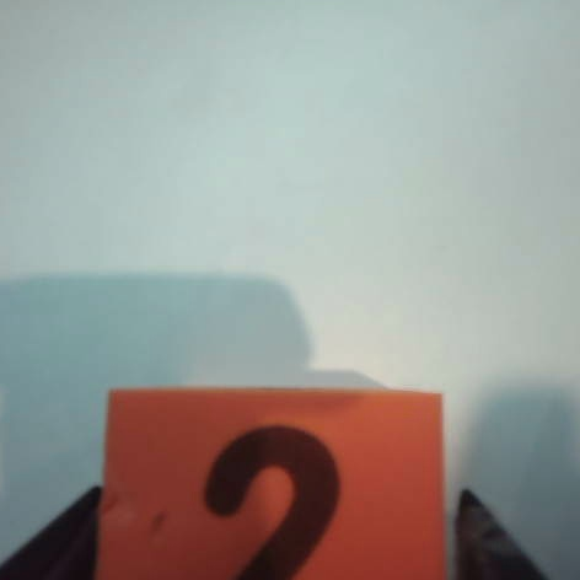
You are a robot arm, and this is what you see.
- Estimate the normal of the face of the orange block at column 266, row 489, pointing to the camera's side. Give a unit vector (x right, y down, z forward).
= x=0.02, y=-0.14, z=-0.99
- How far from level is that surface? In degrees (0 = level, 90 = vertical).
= 3 degrees
